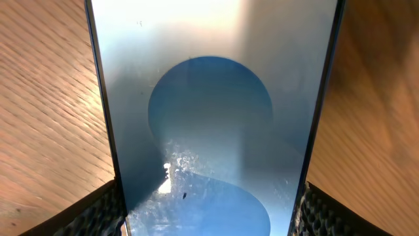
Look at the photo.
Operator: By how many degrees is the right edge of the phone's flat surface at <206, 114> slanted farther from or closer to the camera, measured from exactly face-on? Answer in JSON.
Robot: {"direction": "closer", "degrees": 2}
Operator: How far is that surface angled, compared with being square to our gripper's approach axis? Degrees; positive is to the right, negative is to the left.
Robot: 0
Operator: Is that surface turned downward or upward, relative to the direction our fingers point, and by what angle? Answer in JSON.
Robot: {"direction": "up", "degrees": 7}
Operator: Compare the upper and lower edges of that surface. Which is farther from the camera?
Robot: Lower
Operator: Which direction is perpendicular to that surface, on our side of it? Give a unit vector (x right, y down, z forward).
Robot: x=-0.02, y=0.32, z=-0.95
